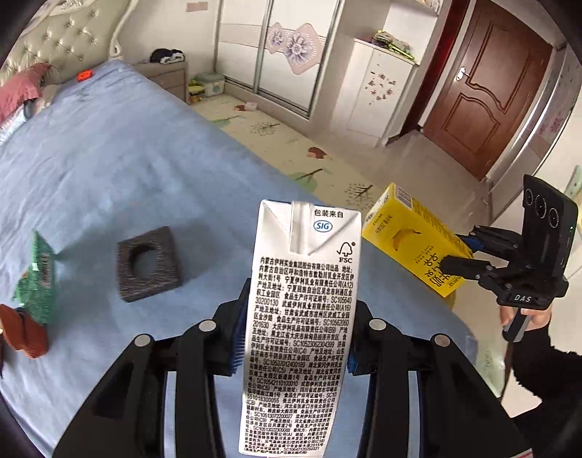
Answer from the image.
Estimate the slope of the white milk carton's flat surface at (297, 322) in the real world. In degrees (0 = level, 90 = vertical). 30 degrees.
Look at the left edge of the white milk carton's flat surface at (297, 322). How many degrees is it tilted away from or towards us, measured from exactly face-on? Towards by 3 degrees.
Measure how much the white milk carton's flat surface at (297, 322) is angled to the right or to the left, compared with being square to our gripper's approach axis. Right by 1 degree.
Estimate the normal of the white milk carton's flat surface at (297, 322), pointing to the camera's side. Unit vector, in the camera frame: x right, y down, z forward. (0.02, -0.17, -0.99)
